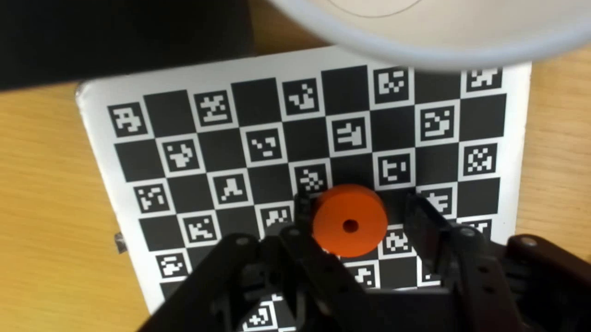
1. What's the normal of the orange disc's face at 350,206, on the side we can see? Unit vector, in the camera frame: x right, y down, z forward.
x=-0.03, y=0.32, z=-0.95
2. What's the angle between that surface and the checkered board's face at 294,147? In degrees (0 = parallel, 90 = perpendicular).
1°
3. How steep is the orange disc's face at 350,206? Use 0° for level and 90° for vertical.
1°
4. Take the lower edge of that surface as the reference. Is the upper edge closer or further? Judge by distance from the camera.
closer
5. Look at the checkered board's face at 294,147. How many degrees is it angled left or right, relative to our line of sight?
left by 1°
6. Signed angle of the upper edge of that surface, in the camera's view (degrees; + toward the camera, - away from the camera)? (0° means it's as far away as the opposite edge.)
16
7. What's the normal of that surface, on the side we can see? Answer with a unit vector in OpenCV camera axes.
x=-0.02, y=0.33, z=-0.94
